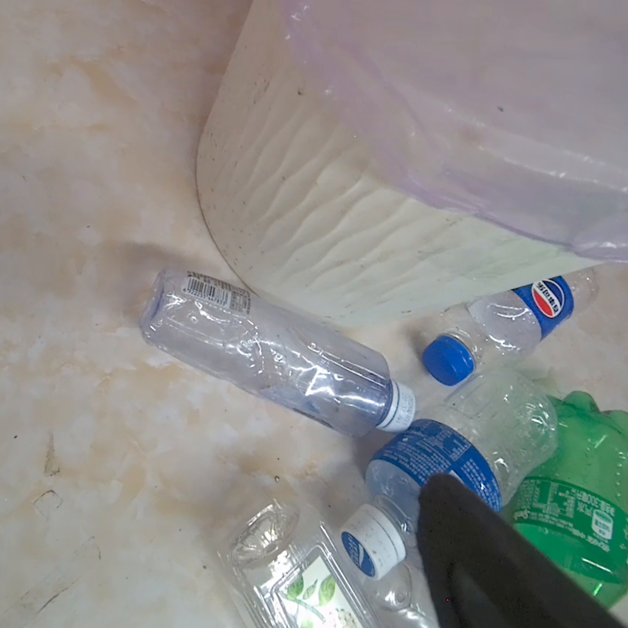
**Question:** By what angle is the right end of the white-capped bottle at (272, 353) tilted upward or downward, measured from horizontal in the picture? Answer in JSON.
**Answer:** {"direction": "down", "degrees": 24}

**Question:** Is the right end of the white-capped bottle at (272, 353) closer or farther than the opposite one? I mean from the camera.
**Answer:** Farther.

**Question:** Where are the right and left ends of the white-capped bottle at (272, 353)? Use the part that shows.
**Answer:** (413, 416) and (149, 298)

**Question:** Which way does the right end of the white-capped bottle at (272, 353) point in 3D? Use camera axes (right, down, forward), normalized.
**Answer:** (0.86, 0.36, 0.36)

